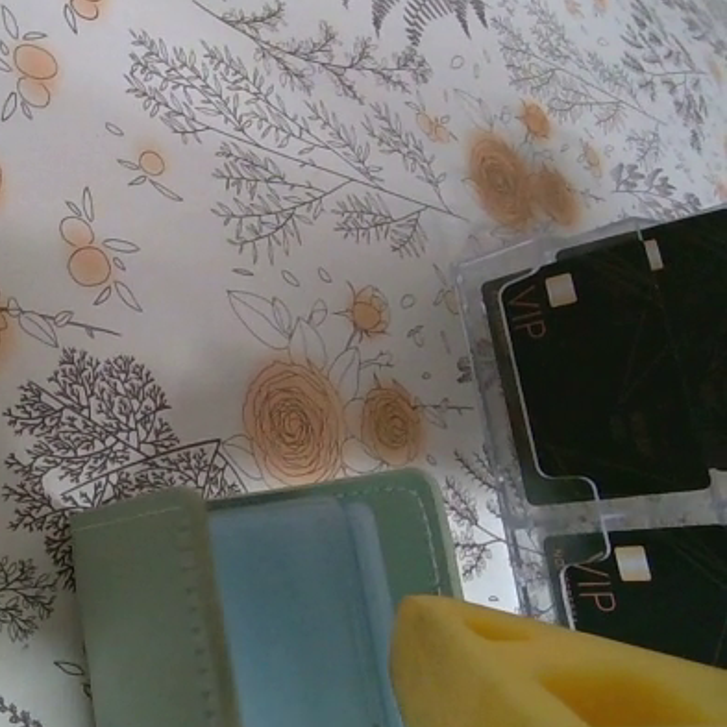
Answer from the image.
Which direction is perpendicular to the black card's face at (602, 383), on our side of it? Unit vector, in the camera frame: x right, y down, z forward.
[-0.30, -0.19, -0.93]
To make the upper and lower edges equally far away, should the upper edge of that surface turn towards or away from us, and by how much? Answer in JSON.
{"turn": "towards", "degrees": 10}
